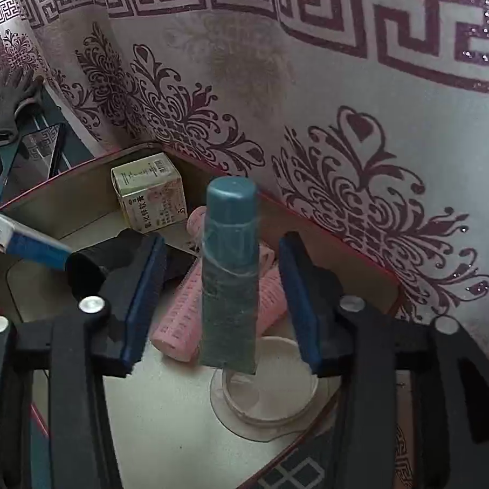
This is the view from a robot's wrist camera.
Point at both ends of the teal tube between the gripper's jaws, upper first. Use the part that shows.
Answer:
(236, 176) and (226, 374)
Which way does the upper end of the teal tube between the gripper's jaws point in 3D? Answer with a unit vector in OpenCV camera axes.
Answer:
x=0.05, y=-0.89, z=-0.45
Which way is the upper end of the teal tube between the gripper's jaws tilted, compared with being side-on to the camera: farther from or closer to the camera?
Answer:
Closer.
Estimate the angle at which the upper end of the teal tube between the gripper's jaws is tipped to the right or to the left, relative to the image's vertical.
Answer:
Right by 3°.
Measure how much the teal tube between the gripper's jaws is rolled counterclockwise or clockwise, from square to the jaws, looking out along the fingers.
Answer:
CW by 1°.
